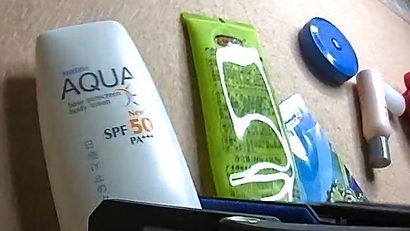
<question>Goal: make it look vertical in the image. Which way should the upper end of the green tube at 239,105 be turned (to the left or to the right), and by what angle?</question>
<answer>turn it 14° right</answer>
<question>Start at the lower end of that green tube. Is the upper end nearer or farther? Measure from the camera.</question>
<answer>farther</answer>
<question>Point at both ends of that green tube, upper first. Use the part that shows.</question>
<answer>211,4 and 262,208</answer>
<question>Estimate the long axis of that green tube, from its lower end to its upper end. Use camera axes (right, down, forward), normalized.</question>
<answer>x=-0.16, y=-0.85, z=0.50</answer>
